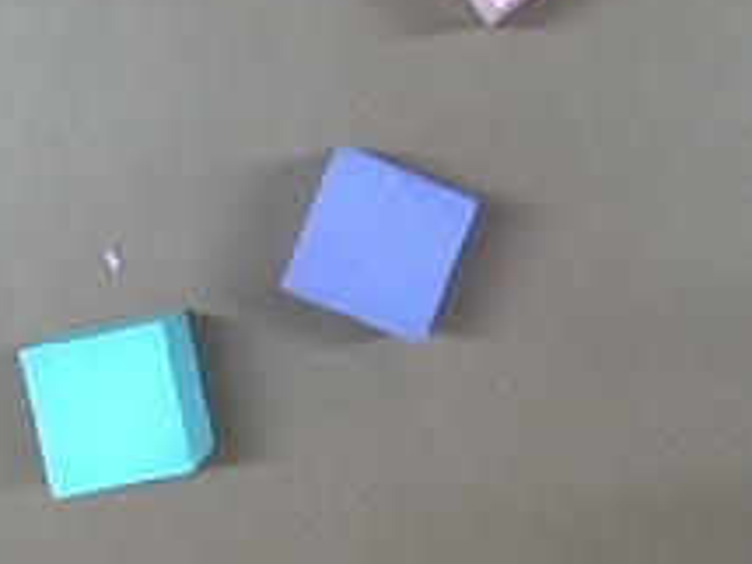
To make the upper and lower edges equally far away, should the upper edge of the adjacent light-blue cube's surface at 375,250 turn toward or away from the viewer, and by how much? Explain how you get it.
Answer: Normal (right, down, forward): [0.00, 0.05, -1.00]
Result: Turn it away from the viewer by 1°.
